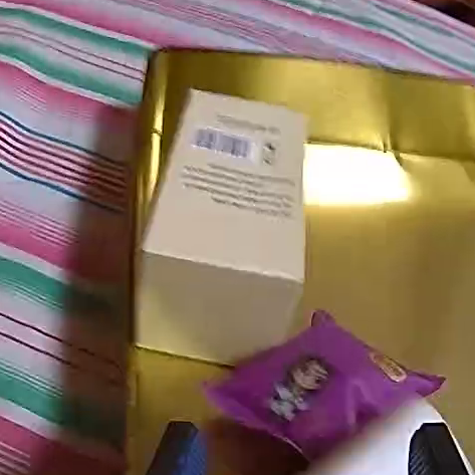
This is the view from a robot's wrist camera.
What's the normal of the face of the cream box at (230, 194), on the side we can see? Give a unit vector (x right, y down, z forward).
x=0.17, y=-0.69, z=-0.71
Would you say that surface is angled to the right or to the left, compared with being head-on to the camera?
Right.
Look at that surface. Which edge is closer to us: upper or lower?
The lower edge.
